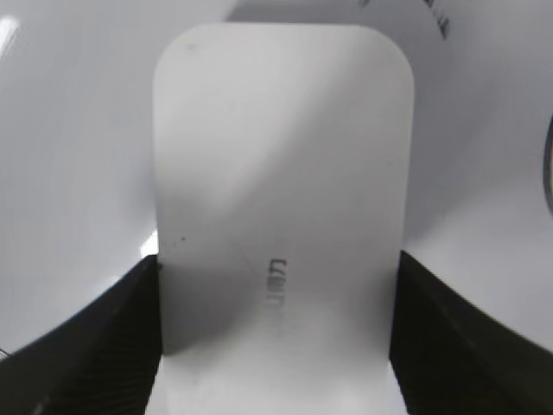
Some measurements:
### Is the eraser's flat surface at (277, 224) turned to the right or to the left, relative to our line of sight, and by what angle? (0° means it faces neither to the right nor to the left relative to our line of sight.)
right by 1 degree

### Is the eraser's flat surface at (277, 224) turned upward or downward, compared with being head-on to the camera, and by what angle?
down by 14 degrees

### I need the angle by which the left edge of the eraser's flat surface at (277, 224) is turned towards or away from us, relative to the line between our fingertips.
away by 1 degree

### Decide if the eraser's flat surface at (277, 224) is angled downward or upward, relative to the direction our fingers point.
up

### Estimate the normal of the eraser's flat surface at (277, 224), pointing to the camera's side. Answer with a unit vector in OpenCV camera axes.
x=0.01, y=0.21, z=-0.98

